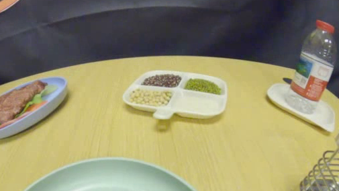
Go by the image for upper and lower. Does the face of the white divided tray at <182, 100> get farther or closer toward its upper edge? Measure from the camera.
farther
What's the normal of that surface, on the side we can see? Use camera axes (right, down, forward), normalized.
[0.03, -0.86, -0.50]
